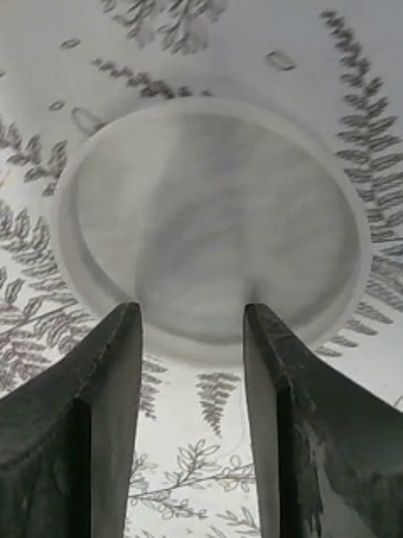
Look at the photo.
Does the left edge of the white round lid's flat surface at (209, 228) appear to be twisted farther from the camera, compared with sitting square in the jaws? yes
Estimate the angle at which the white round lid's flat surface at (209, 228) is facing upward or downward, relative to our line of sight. 32° downward
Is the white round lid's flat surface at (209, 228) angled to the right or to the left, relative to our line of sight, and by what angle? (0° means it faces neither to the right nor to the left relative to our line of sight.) 11° to the left
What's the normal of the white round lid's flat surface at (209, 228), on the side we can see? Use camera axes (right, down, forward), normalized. [-0.17, 0.58, -0.80]
